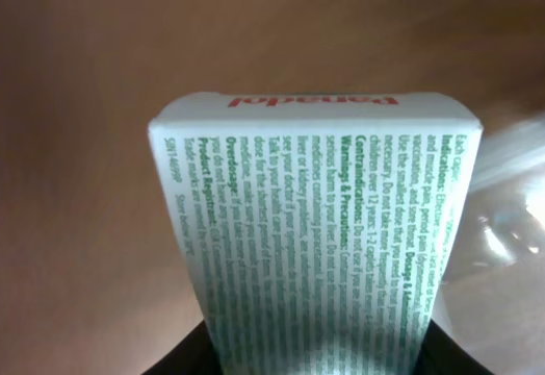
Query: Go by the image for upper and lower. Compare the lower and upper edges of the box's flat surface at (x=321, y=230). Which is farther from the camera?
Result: the lower edge
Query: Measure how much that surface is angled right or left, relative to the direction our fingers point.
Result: 0 deg
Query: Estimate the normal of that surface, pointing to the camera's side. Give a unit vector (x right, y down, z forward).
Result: (-0.14, 0.40, -0.90)
